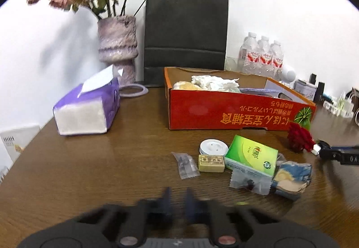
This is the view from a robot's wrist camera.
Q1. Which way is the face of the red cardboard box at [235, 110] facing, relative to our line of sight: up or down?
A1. down

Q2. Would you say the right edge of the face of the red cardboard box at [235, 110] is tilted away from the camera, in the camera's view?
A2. yep

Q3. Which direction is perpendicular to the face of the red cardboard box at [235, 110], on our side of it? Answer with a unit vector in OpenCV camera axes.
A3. x=0.11, y=0.52, z=-0.85

